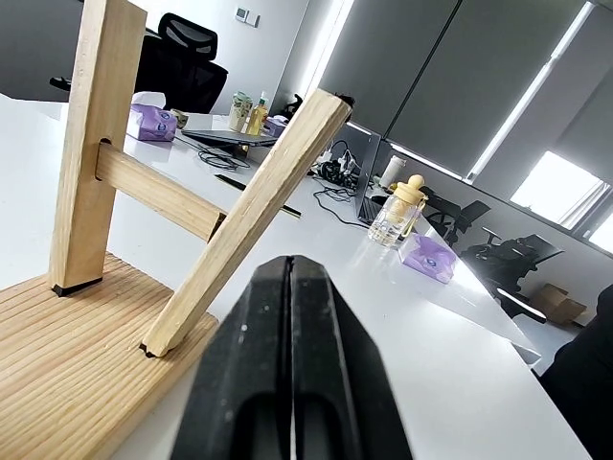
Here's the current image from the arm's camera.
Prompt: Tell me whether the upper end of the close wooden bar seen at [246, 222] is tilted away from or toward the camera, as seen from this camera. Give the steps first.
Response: Ends: upper [336, 95]; lower [151, 355]
Axis, lower to upper (right, down, forward): x=0.60, y=-0.78, z=-0.16
Result: Toward the camera.

